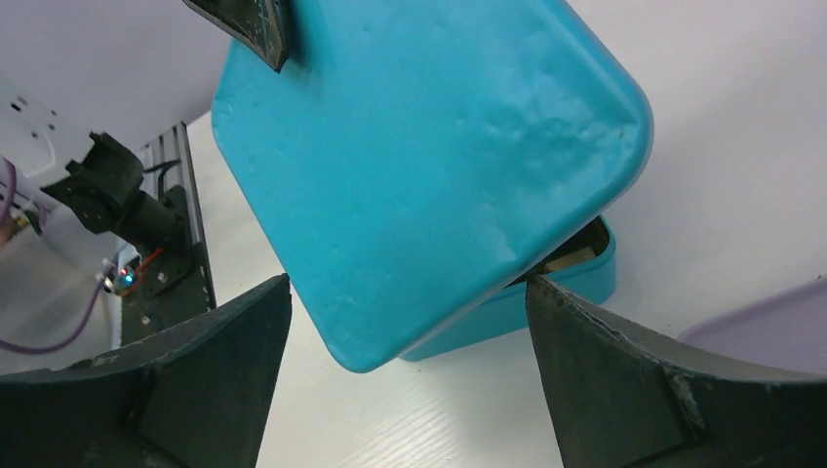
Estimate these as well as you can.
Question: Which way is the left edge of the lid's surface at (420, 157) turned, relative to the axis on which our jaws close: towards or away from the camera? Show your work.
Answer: Normal (right, down, forward): x=-0.62, y=0.18, z=-0.77
Line between the fingertips: x=1.00, y=0.00, z=0.00
Result: away from the camera

